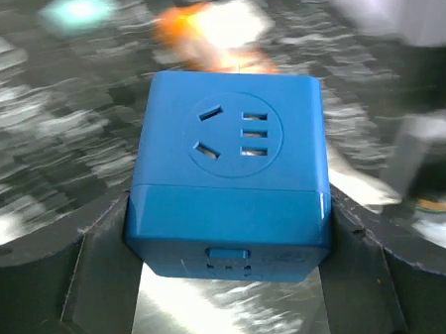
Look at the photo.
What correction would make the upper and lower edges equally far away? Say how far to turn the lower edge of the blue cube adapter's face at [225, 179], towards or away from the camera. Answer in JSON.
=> {"turn": "away", "degrees": 22}
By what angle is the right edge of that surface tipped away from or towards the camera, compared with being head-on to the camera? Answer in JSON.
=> {"direction": "towards", "degrees": 2}
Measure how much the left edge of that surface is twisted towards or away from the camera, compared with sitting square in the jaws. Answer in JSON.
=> {"direction": "away", "degrees": 1}
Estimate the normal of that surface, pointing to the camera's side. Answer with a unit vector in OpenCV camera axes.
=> [-0.04, -0.41, -0.91]
